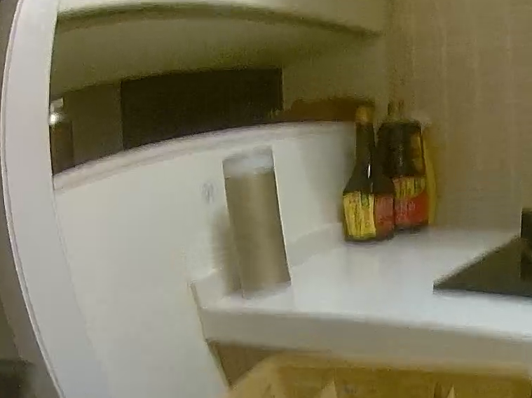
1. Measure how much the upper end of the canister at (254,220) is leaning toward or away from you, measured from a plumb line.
1 deg toward
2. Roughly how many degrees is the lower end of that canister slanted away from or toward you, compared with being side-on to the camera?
5 deg away
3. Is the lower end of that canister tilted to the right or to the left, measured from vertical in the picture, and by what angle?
7 deg right
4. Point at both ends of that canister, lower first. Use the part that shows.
(265,290) and (248,150)
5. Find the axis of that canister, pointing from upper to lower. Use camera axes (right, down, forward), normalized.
[0.15, 0.99, 0.04]
